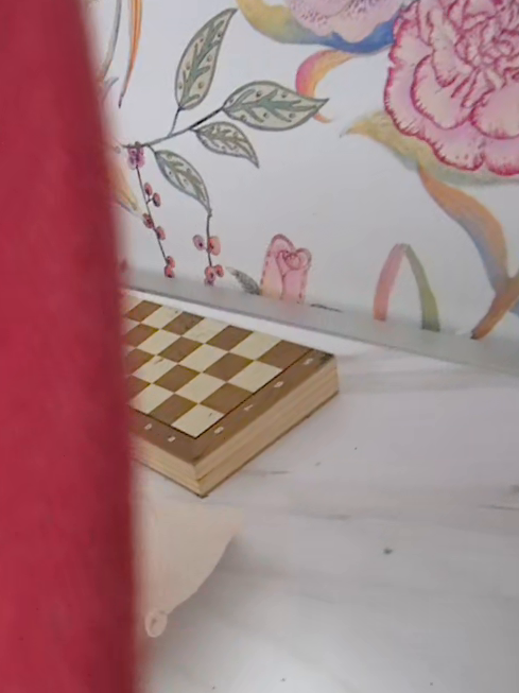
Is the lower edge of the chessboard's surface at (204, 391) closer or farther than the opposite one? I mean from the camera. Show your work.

Normal (right, down, forward): (-0.18, -0.81, -0.55)
Result: closer

